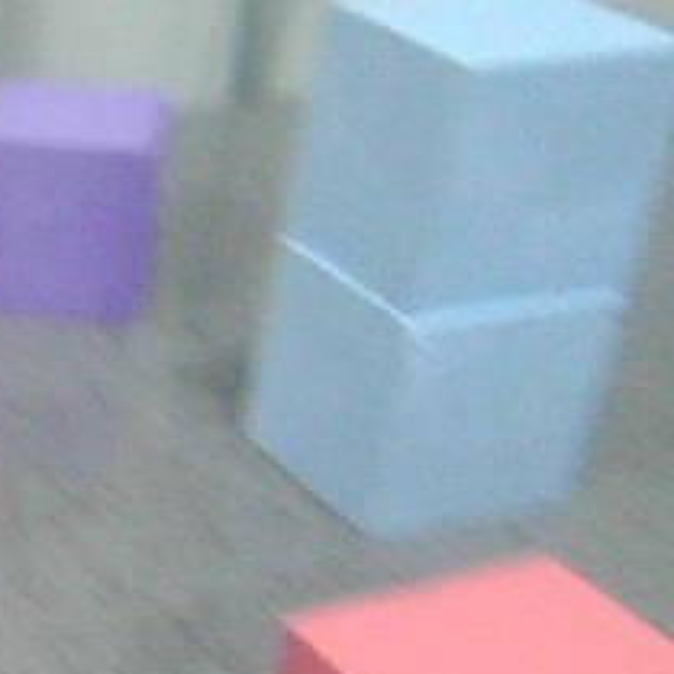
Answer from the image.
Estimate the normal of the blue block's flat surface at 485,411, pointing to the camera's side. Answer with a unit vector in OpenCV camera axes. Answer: [0.56, 0.41, -0.72]
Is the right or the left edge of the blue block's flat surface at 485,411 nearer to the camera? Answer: The left edge.
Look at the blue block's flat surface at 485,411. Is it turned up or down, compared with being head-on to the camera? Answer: Down.
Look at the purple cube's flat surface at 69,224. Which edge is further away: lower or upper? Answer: The lower edge.
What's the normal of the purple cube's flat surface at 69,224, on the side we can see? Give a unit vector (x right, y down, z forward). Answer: [0.00, 0.43, -0.90]
